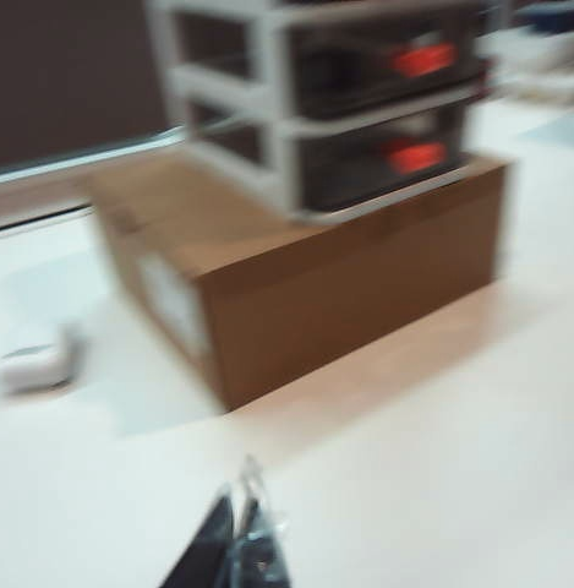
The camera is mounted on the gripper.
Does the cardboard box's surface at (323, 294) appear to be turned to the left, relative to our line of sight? No
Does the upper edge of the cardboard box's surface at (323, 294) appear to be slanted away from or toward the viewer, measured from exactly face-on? Toward the viewer
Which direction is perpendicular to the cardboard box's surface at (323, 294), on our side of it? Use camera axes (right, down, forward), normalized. [0.53, 0.41, -0.74]
